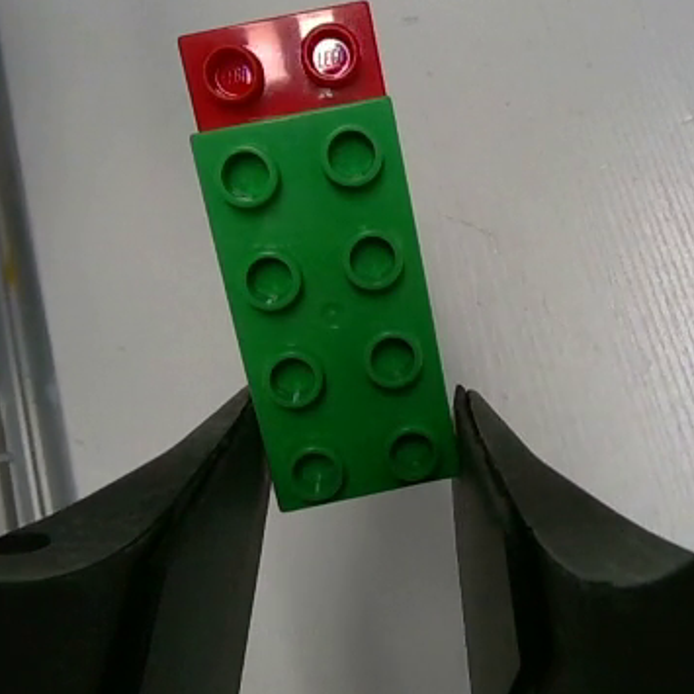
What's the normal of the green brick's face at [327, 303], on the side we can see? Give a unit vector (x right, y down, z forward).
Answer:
[0.01, 0.20, -0.98]
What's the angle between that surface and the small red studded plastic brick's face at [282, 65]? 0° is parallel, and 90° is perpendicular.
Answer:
8 degrees.
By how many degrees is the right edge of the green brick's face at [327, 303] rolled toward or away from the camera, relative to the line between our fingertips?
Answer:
4 degrees away.
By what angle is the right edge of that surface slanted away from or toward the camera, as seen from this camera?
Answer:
1 degree toward.
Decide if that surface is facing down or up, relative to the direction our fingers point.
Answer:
Up.
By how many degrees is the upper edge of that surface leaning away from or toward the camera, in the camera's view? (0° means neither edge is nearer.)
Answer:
8 degrees toward.
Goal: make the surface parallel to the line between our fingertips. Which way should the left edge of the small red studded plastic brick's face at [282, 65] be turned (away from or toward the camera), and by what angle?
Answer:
Turn it 3 degrees away from the camera.
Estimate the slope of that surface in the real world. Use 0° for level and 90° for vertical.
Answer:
21 degrees.
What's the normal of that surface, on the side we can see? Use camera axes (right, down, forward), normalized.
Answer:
[-0.01, 0.06, -1.00]
